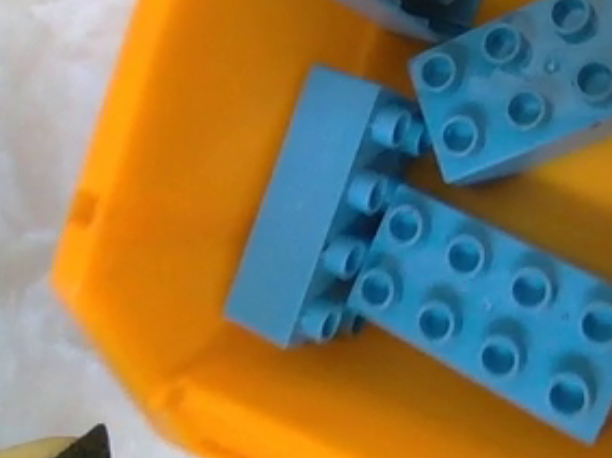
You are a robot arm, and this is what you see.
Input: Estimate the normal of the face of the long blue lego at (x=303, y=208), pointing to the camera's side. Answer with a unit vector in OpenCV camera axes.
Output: x=-0.45, y=-0.05, z=-0.89
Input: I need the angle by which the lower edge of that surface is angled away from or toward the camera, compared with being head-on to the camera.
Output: Toward the camera by 4°.
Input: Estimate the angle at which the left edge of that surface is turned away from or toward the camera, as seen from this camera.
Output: Away from the camera by 27°.
